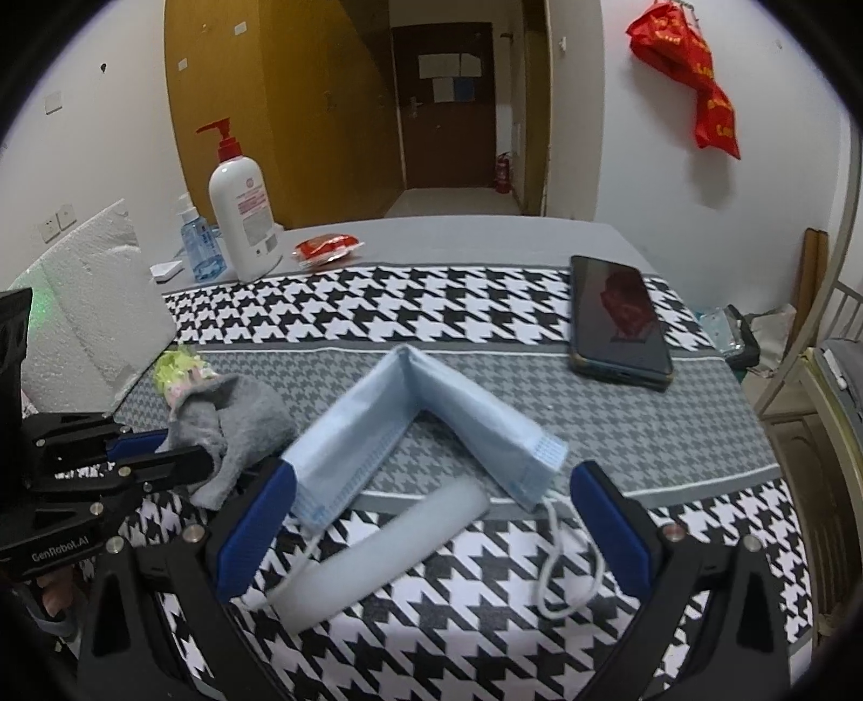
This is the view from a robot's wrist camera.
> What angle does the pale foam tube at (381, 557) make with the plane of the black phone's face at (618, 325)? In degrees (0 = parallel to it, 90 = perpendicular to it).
0 deg
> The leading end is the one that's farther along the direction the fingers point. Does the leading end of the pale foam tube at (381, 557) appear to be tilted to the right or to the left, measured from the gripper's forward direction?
right
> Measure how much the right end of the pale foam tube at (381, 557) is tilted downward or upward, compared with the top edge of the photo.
33 deg up
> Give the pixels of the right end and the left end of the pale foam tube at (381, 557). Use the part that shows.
(481, 485) and (276, 618)
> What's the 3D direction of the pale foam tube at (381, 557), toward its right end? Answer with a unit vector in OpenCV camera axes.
(0.79, -0.45, 0.42)
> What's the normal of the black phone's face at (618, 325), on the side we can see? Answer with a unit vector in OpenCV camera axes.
(-0.08, -0.75, -0.66)
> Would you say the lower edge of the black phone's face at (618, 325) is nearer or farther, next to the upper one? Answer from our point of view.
nearer
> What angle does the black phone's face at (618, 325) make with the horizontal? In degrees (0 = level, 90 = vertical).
1 deg
